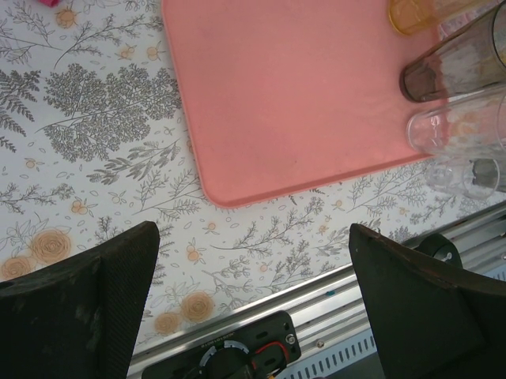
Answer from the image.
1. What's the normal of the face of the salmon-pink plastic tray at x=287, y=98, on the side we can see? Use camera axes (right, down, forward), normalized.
(0.27, 0.06, -0.96)
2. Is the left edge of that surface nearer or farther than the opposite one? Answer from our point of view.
nearer
